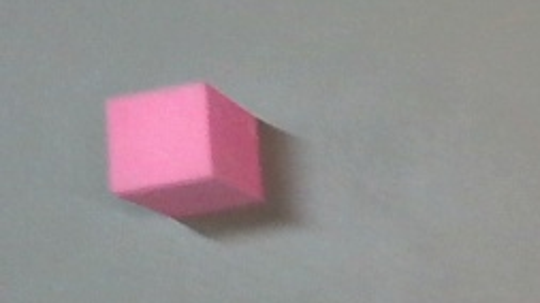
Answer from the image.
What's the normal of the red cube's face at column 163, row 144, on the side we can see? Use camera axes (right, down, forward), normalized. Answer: (-0.46, -0.30, -0.84)
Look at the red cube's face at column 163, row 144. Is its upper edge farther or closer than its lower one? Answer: Farther
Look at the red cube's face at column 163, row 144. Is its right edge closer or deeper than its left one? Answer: Closer
